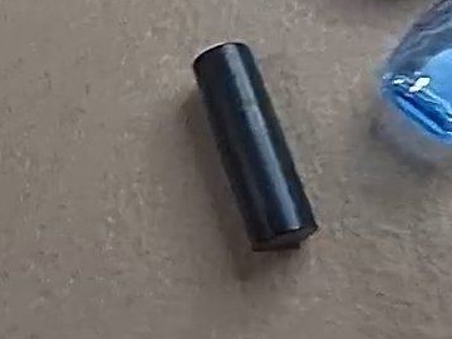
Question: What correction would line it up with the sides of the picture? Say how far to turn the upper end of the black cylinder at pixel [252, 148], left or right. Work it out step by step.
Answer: Ends: upper [219, 46]; lower [286, 250]
Result: Turn it right by 18 degrees.

